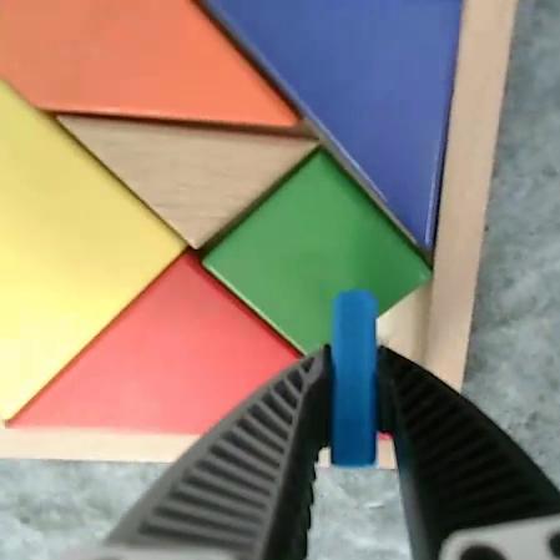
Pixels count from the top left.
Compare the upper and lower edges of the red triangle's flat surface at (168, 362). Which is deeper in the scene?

lower

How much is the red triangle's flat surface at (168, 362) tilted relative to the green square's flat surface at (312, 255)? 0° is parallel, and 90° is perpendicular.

4 deg

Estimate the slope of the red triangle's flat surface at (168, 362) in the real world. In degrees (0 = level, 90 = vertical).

0 deg

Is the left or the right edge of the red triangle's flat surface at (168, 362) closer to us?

right

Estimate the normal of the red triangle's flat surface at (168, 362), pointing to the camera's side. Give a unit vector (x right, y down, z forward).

[-0.14, 0.43, -0.89]

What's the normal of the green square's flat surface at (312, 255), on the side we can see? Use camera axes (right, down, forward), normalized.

[-0.13, 0.37, -0.92]

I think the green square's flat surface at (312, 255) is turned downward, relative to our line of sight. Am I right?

yes

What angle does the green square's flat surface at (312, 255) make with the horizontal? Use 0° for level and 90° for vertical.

4 deg

